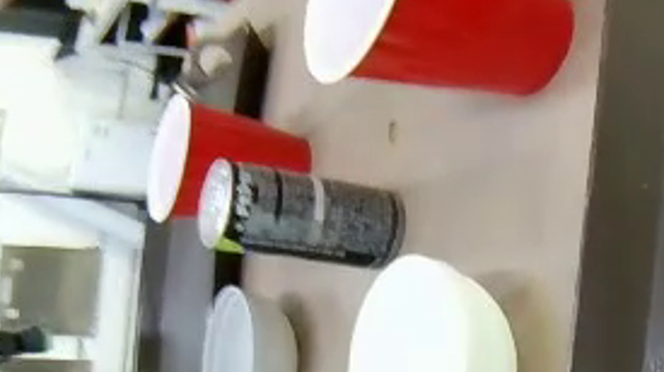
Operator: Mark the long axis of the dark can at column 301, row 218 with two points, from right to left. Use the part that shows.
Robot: column 401, row 237 and column 200, row 201
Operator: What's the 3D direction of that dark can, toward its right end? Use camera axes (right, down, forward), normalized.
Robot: (0.88, 0.20, 0.43)
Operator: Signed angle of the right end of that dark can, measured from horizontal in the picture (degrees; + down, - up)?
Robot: 10
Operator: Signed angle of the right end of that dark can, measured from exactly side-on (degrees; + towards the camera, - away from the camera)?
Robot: -25
